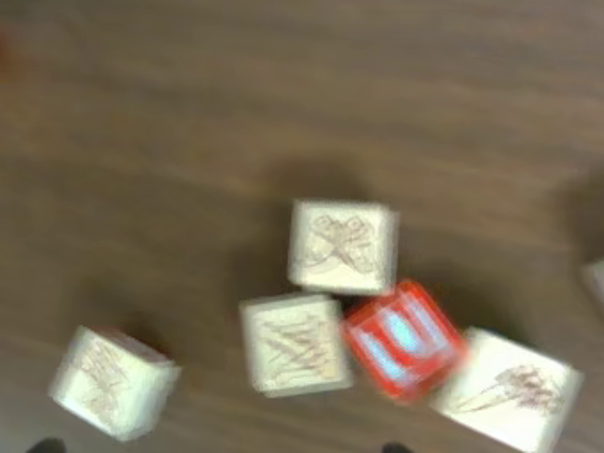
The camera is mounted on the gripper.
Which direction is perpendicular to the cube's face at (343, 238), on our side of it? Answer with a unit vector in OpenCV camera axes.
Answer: (-0.09, -0.13, -0.99)
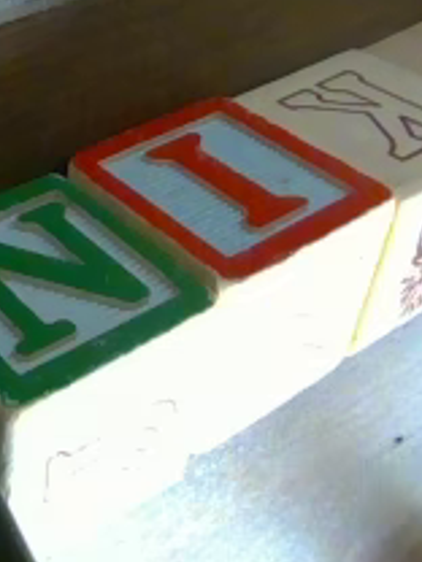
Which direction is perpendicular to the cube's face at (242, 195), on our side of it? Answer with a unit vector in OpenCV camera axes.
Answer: (0.20, -0.69, -0.69)
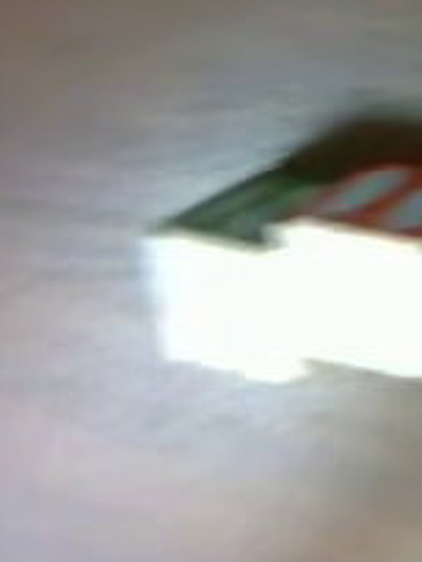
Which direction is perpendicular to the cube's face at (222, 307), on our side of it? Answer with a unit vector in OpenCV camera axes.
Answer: (-0.65, 0.47, -0.60)
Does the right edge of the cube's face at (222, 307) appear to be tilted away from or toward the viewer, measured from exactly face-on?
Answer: Toward
